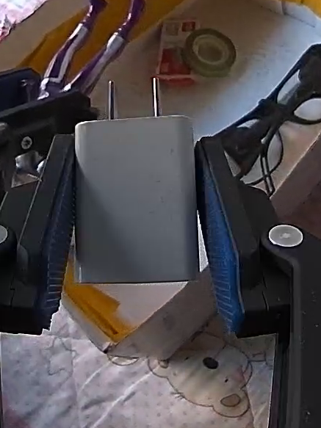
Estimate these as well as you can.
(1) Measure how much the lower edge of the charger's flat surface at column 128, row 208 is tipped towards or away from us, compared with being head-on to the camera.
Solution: away by 1°
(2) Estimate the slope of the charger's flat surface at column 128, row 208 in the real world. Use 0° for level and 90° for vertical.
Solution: 23°
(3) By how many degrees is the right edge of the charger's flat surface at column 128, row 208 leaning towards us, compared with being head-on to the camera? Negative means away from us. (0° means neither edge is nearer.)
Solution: 8
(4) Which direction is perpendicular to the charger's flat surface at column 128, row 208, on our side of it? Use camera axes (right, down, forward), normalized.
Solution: [-0.07, 0.03, -1.00]
